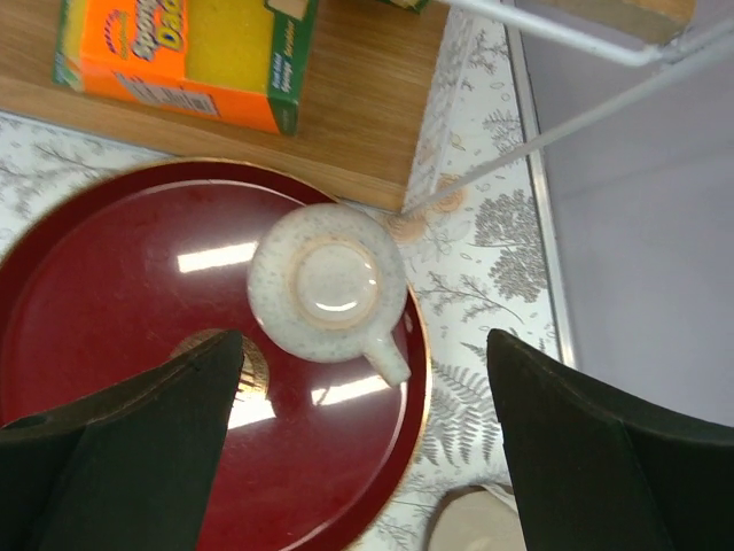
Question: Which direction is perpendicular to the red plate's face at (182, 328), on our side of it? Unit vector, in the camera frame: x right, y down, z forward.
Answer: (0.17, 0.03, -0.98)

